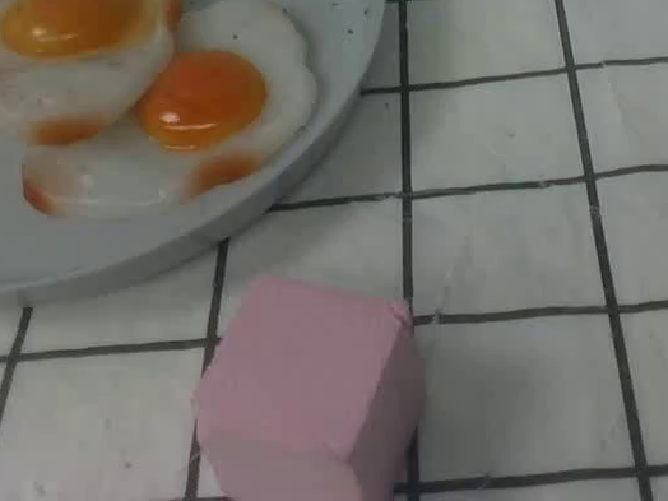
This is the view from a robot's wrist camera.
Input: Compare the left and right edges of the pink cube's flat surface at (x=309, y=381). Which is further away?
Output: left
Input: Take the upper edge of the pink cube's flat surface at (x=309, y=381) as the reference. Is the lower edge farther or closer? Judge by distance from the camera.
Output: closer
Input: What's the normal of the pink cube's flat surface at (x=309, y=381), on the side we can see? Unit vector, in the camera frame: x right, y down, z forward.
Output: (-0.18, -0.57, -0.80)
